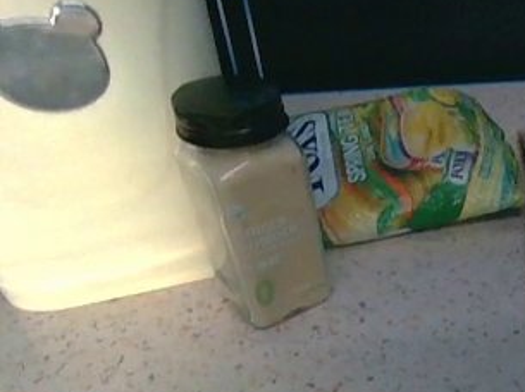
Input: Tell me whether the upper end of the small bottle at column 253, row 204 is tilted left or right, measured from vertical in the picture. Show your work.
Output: Ends: upper column 219, row 76; lower column 285, row 321
Result: Left
